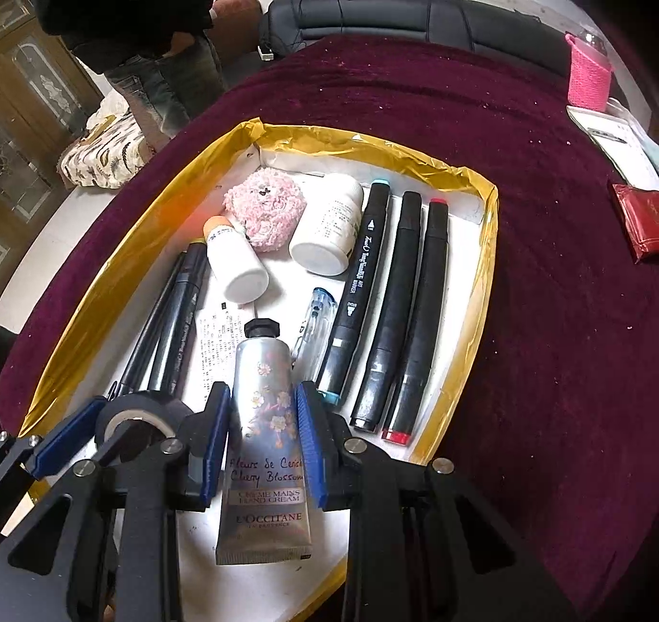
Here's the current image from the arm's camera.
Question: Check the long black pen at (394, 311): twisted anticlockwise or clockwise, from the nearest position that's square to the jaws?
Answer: clockwise

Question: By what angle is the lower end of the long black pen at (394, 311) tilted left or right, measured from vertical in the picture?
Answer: left by 12°

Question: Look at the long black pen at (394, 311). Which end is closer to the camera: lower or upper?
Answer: lower

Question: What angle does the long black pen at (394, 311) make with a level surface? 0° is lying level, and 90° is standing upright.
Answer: 1°

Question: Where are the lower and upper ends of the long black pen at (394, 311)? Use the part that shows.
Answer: (361, 429) and (413, 191)

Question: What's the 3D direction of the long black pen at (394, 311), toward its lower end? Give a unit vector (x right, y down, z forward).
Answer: x=-0.29, y=0.88, z=-0.38

